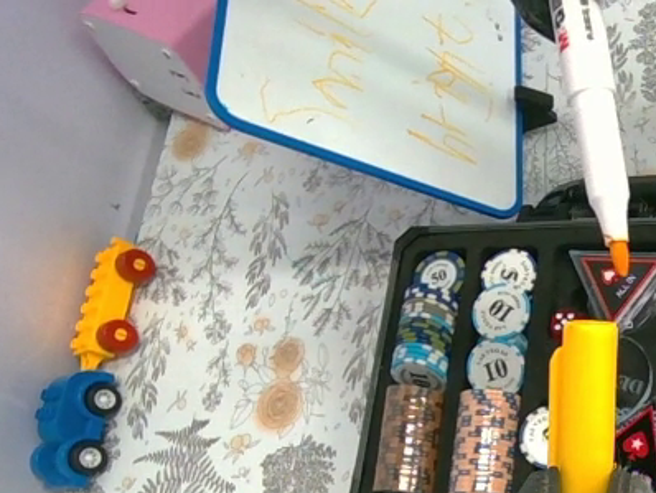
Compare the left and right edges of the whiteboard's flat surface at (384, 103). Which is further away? the right edge
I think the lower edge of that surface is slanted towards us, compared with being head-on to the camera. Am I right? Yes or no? yes
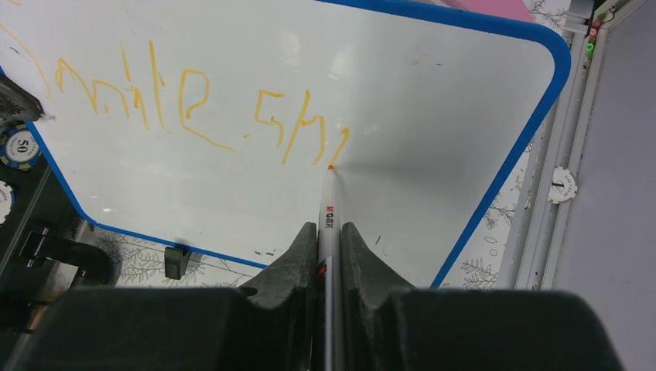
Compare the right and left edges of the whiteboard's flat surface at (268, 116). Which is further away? the left edge
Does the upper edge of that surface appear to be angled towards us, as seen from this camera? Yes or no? yes
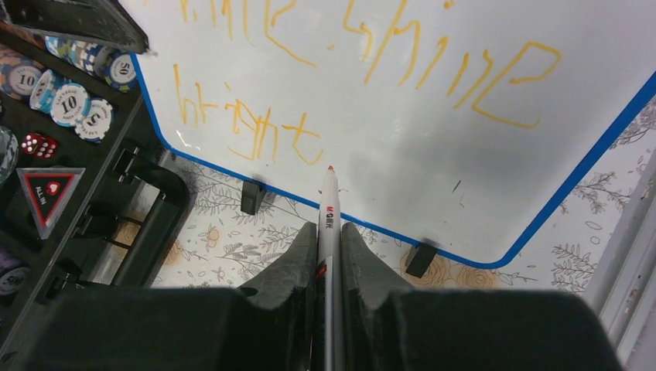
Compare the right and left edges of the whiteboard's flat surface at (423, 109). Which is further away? the left edge
